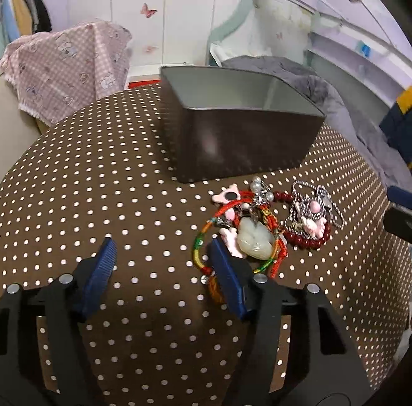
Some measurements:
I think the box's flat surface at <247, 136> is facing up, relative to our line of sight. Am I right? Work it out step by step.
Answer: Normal (right, down, forward): [0.30, 0.82, -0.49]
Result: No.
